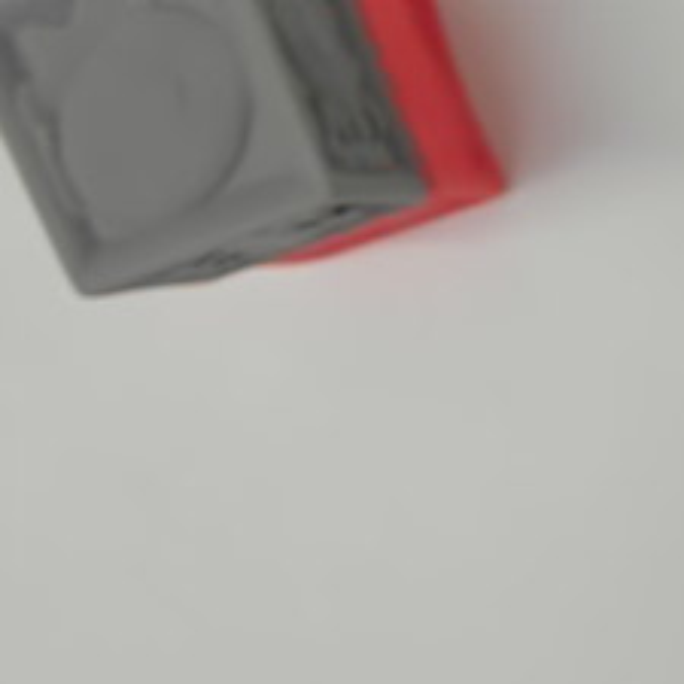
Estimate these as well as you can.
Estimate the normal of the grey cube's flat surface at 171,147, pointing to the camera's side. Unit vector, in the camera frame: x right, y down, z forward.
[-0.38, 0.06, -0.92]
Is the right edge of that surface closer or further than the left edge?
closer
